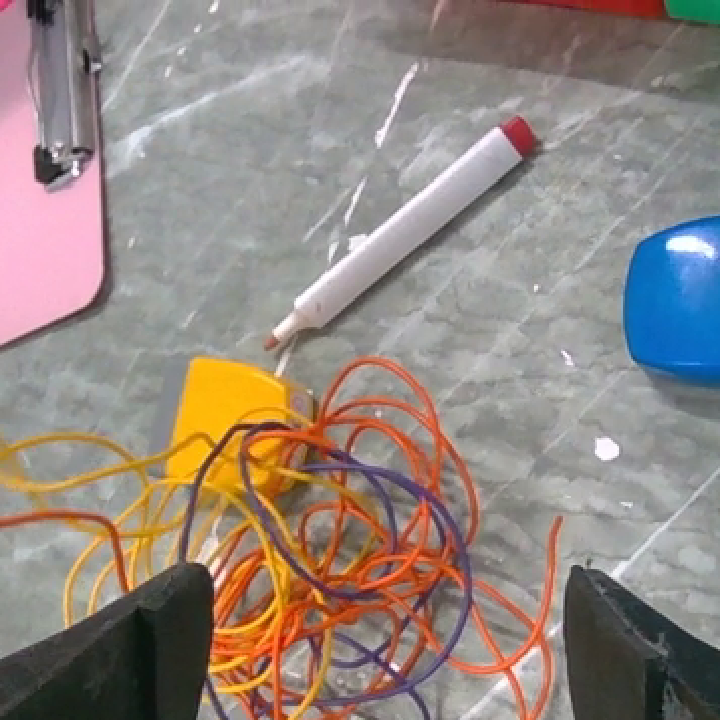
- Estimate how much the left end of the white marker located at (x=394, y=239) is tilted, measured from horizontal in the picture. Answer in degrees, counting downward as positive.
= 40
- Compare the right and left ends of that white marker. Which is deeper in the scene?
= Left.
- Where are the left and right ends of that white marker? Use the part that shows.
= (x=266, y=347) and (x=530, y=127)
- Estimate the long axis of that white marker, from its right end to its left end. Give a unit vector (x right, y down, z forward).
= x=-0.75, y=0.60, z=0.28
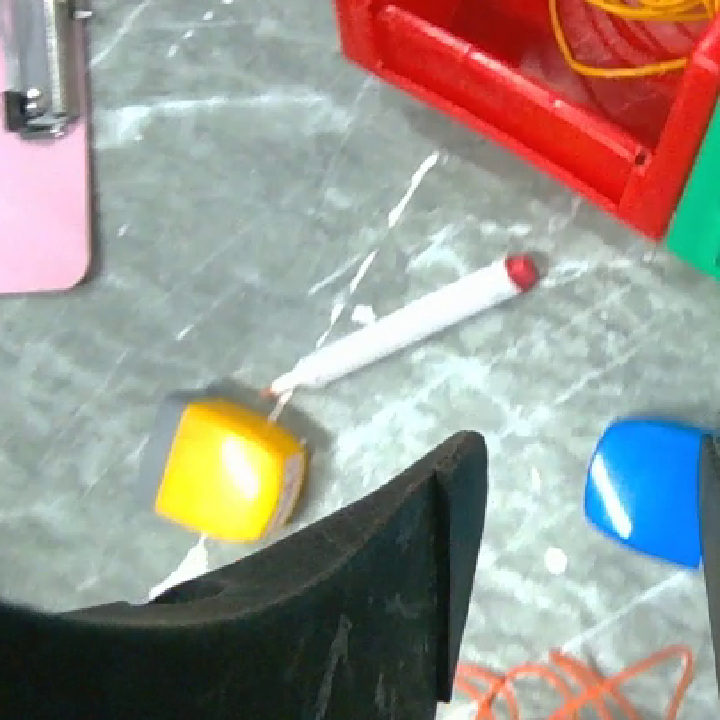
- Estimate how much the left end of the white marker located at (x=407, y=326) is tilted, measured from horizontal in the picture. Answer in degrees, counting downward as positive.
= 25
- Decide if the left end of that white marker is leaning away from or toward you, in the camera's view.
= Away.
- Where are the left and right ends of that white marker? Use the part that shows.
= (x=268, y=391) and (x=536, y=266)
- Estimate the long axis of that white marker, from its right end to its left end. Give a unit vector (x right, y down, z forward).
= x=-0.80, y=0.39, z=0.46
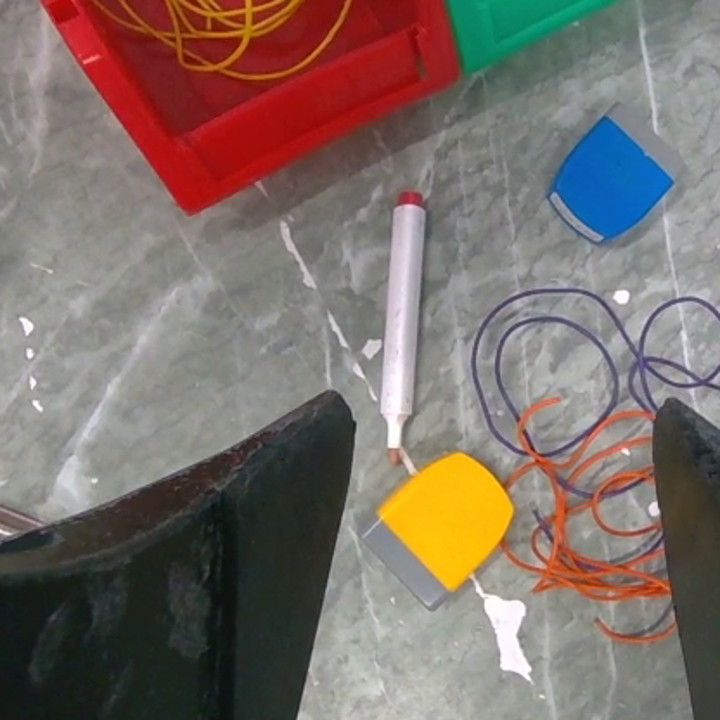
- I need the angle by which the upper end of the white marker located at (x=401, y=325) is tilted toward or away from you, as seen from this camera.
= 7° away.
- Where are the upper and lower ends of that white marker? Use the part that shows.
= (x=410, y=191) and (x=393, y=461)
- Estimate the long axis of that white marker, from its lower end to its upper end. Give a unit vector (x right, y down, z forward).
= x=0.06, y=-1.00, z=0.07
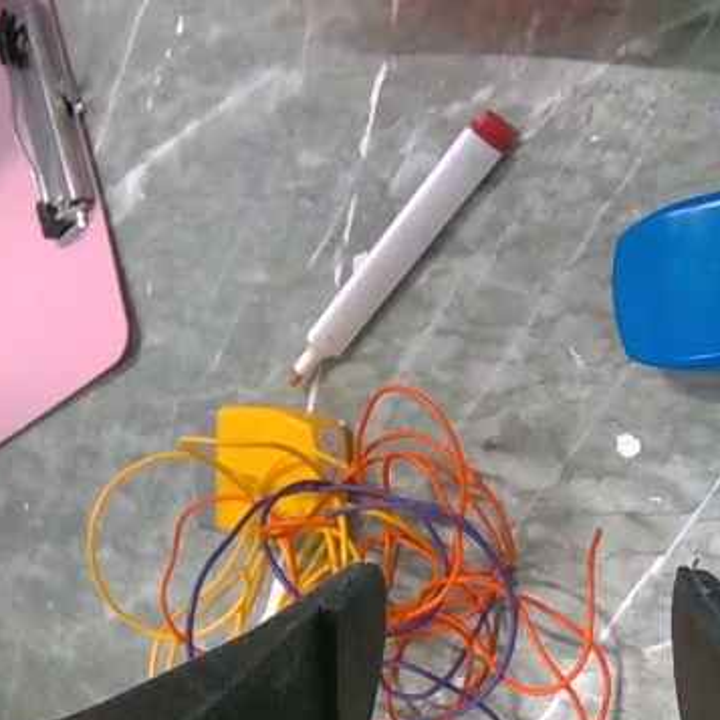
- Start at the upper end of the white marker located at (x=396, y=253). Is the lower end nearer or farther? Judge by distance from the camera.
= Farther.
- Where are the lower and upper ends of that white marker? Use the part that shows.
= (x=294, y=386) and (x=501, y=117)
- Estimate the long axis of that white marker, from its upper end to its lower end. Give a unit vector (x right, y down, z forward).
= x=-0.56, y=0.71, z=0.42
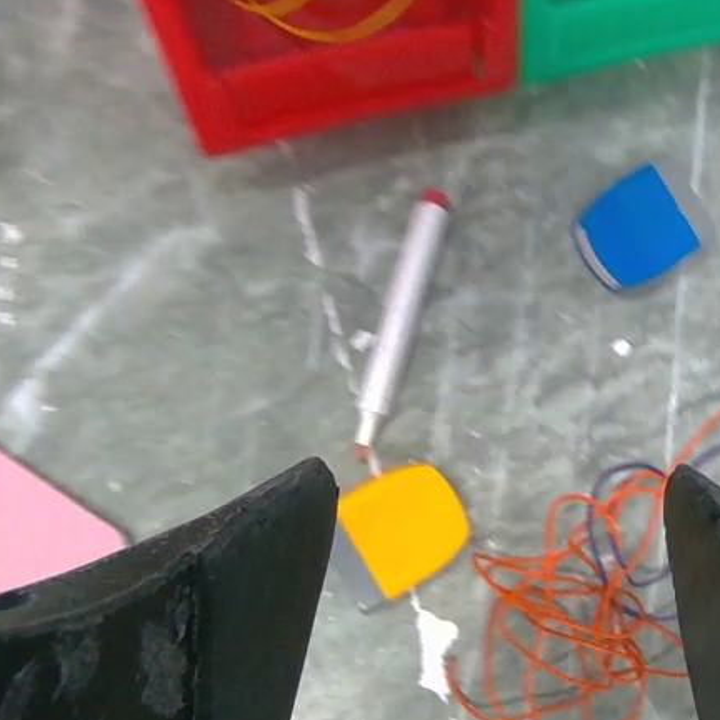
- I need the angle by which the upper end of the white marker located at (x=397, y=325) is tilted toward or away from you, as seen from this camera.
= 7° away.
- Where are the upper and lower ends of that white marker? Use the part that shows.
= (x=436, y=190) and (x=358, y=459)
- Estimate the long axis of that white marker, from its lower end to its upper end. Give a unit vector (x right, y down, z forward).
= x=0.28, y=-0.96, z=0.06
